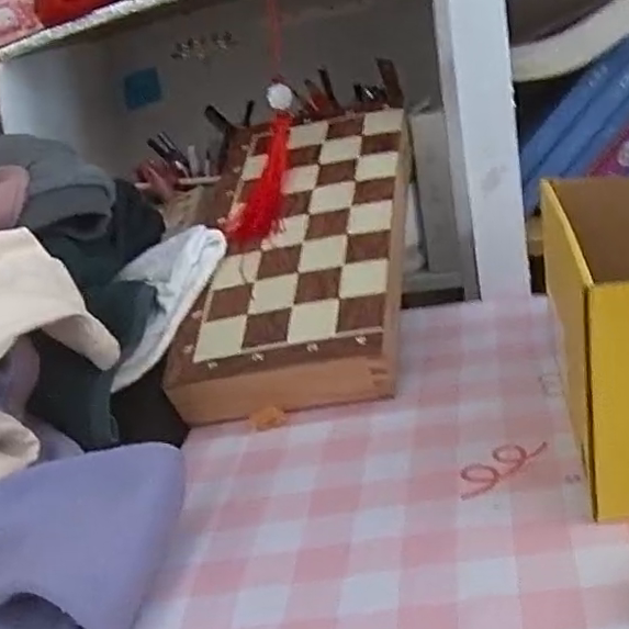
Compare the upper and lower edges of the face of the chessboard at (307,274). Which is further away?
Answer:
The upper edge
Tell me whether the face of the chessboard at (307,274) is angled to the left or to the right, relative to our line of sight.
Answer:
To the left
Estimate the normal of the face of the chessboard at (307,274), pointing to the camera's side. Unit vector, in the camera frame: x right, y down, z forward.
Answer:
x=-0.27, y=-0.67, z=-0.69
